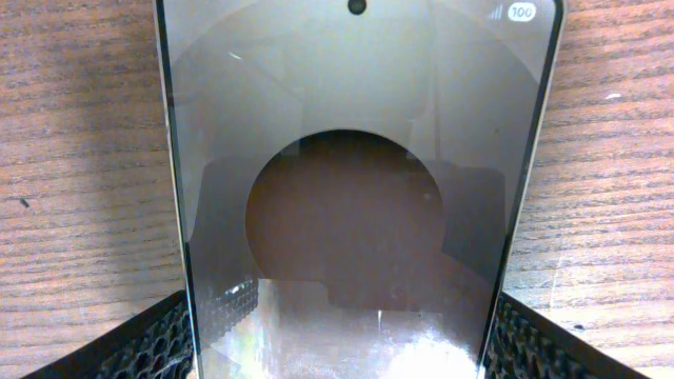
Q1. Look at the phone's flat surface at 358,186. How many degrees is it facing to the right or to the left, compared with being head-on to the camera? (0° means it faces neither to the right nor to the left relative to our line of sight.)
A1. to the right by 4 degrees

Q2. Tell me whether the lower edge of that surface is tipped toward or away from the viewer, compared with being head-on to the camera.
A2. away from the viewer

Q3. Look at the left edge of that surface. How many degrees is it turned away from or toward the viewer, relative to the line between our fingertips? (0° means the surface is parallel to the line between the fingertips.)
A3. 0 degrees

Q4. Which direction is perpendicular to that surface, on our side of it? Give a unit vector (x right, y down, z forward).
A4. (0.00, 0.32, -0.95)

